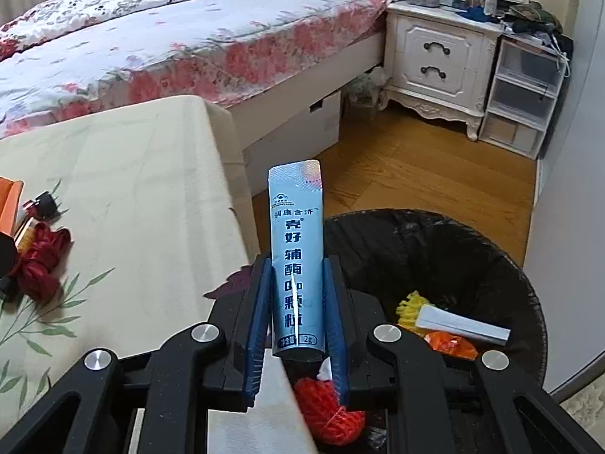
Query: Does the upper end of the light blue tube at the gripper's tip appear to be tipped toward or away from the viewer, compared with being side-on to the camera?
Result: Away
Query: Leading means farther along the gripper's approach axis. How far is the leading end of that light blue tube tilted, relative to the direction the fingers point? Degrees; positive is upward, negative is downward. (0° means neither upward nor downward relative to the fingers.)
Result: 26
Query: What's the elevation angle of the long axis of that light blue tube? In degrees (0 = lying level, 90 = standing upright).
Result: 4°
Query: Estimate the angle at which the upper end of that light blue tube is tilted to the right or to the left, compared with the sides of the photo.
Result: Left by 1°
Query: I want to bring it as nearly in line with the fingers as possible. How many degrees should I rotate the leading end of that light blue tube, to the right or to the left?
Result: Turn it right by 1°
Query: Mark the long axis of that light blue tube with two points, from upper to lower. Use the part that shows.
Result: column 295, row 160 and column 297, row 361
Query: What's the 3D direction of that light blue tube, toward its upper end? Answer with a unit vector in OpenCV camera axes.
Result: x=-0.02, y=-0.74, z=0.67
